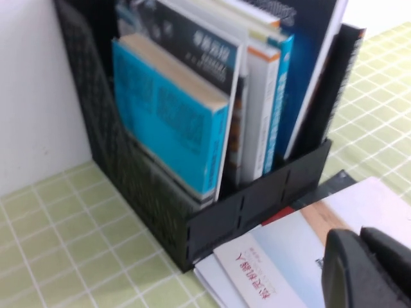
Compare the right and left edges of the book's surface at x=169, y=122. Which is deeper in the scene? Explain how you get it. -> Normal (right, down, forward): (-0.76, 0.35, -0.55)
Result: left
